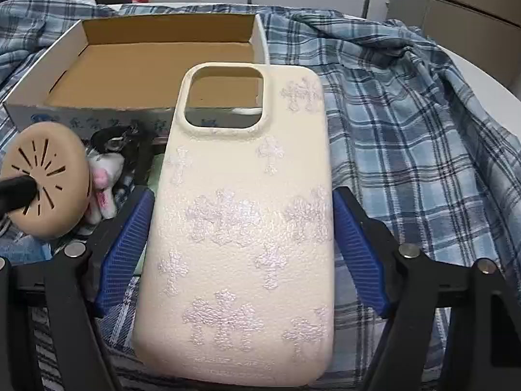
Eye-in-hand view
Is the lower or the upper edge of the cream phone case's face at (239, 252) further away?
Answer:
The upper edge
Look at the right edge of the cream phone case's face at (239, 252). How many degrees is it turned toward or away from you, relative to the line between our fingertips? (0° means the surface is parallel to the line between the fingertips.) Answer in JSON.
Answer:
{"direction": "toward", "degrees": 3}
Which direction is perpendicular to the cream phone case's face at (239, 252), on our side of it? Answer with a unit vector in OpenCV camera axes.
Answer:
[0.02, -0.40, -0.92]
